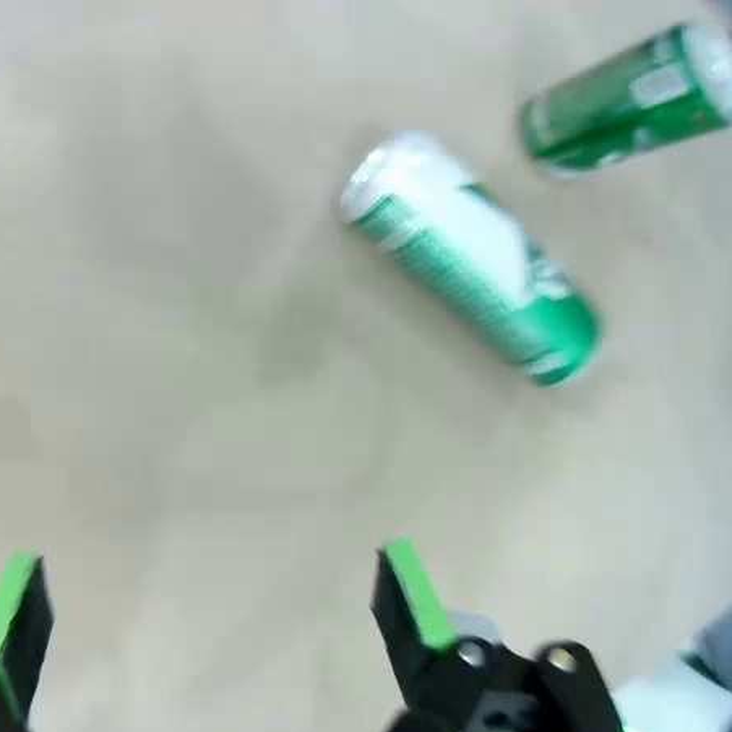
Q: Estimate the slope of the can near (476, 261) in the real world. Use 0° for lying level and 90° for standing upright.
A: 2°
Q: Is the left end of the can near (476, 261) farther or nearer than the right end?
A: Nearer
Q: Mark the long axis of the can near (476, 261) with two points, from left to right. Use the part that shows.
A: (363, 161) and (581, 370)
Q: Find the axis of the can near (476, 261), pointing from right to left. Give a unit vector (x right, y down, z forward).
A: x=-0.74, y=-0.58, z=-0.34
